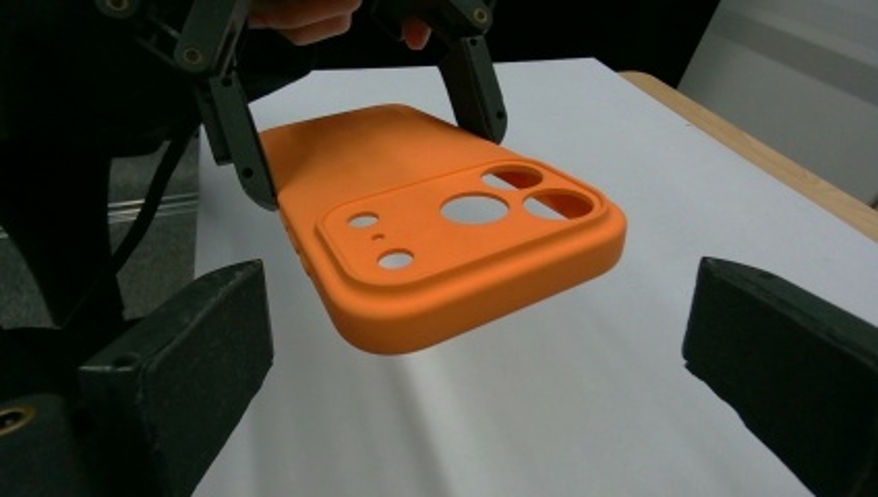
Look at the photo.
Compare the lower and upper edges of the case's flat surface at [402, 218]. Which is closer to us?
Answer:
Lower
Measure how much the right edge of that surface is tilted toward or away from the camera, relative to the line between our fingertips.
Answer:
5° toward
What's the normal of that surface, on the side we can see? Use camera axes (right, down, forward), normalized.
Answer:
(-0.08, -0.84, -0.53)
